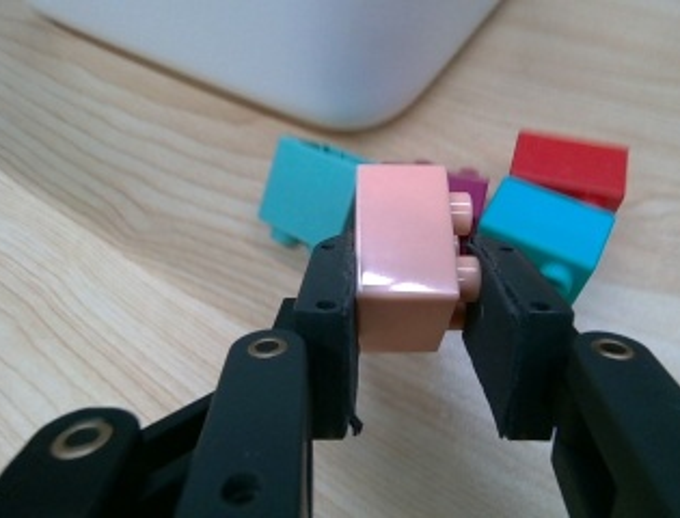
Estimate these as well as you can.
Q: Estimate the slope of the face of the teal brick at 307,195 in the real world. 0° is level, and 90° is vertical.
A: 41°
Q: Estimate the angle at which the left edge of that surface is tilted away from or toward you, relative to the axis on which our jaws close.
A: Away from me by 24°
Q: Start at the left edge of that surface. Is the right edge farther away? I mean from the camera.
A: No
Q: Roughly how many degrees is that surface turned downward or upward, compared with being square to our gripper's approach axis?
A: Upward by 10°
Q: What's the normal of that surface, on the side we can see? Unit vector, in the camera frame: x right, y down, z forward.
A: (-0.46, 0.11, -0.88)
